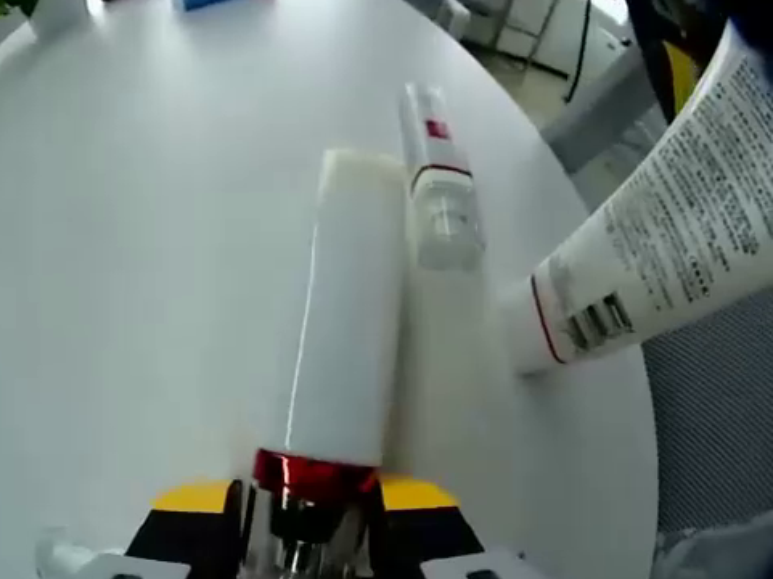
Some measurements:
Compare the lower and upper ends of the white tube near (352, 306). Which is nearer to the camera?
lower

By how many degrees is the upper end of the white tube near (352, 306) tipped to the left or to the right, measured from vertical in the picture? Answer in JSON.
{"direction": "right", "degrees": 6}

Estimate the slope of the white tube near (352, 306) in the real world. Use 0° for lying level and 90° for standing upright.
1°

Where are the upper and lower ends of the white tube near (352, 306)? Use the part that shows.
(364, 153) and (332, 460)

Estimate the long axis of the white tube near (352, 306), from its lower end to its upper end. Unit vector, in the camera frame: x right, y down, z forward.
x=0.06, y=-0.89, z=0.45

